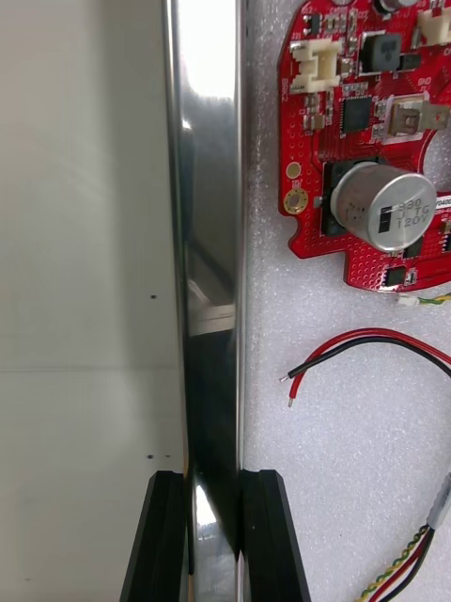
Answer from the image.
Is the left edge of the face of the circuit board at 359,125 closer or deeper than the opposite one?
closer
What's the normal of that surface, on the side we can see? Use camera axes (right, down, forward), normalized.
[0.17, 0.34, -0.92]
